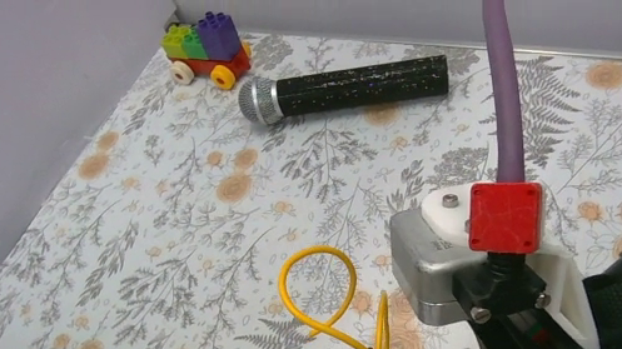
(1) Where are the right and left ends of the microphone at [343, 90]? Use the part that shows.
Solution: [447, 74] and [239, 107]
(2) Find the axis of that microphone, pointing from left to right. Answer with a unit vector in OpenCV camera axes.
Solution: (0.96, -0.15, -0.22)
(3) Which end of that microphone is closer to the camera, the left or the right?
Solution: the right end
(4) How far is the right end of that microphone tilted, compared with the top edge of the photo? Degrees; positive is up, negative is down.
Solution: 9
